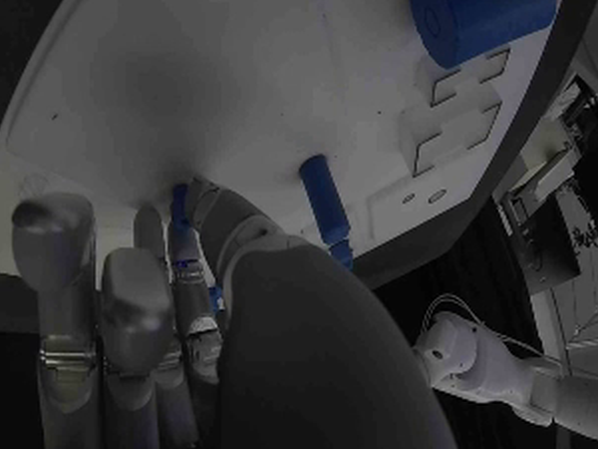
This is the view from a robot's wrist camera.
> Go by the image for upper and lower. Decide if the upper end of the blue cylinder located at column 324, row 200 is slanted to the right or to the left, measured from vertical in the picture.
left
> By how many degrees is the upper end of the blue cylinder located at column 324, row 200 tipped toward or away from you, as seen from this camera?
23° away
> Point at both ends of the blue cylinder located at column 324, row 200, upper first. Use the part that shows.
column 309, row 159 and column 339, row 241
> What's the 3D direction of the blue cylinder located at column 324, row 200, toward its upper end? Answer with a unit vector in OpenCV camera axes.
(-0.35, -0.87, 0.36)
